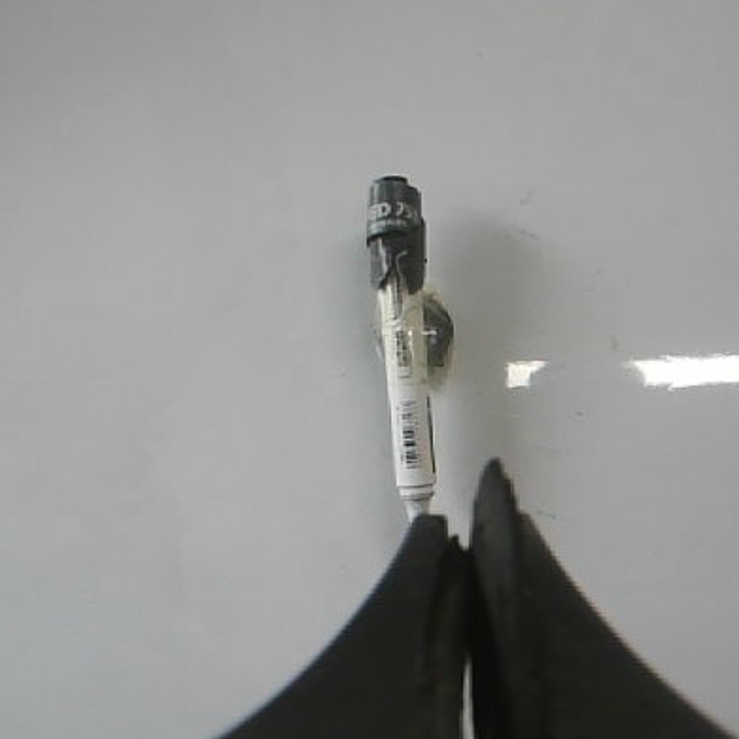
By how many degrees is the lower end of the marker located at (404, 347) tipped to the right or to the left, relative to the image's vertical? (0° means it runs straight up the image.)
5 degrees right
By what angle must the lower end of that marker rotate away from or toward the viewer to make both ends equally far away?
Turn it 20 degrees toward the viewer
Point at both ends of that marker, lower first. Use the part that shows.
(419, 516) and (389, 176)
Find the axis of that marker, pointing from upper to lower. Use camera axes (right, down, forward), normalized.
x=0.09, y=0.93, z=0.34
